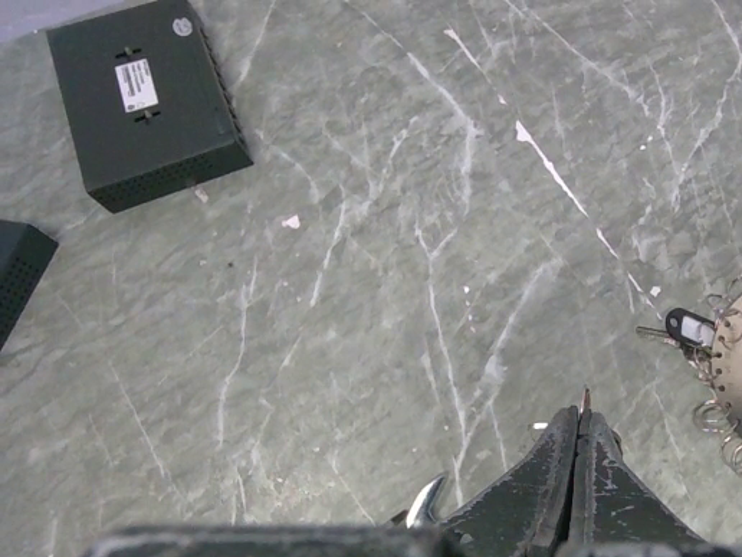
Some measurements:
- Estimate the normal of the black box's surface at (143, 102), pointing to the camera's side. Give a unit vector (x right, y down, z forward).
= (-0.27, -0.46, -0.84)
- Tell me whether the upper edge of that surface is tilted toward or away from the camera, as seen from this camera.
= away
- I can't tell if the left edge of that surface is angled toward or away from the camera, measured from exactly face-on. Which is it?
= away
